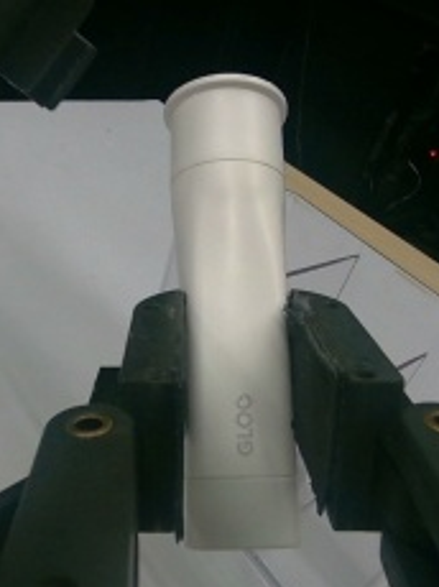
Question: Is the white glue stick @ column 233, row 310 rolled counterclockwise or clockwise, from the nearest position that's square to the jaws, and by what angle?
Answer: 2 degrees counterclockwise

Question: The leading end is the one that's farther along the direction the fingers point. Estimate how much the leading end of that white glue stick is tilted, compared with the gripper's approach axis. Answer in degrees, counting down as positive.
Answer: -54

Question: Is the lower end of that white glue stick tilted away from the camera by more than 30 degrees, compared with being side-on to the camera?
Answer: no

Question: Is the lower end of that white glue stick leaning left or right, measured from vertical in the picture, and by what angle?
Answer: 3 degrees right

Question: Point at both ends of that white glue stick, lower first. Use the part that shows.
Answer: column 245, row 547 and column 221, row 75

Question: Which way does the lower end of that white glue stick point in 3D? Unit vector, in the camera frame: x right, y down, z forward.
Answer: x=0.04, y=0.95, z=-0.32

